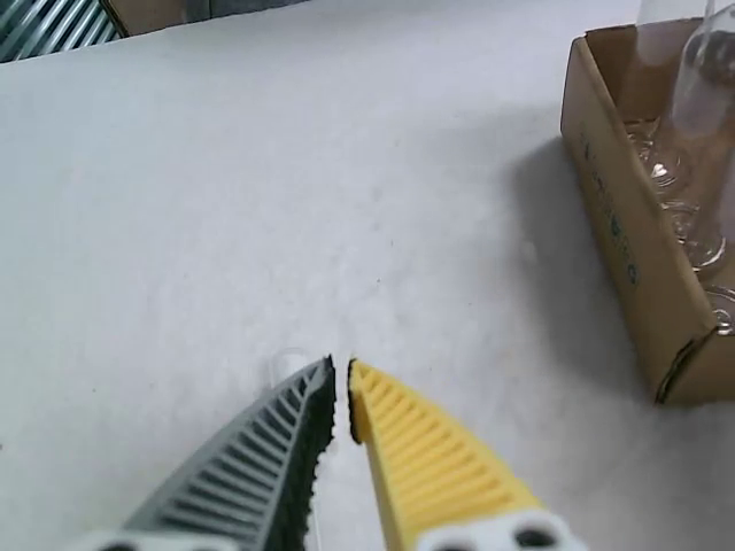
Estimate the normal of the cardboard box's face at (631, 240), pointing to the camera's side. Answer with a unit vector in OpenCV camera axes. x=-0.99, y=0.09, z=0.12
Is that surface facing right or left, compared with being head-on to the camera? Left.
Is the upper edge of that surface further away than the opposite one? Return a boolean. False
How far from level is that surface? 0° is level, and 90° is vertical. 90 deg.
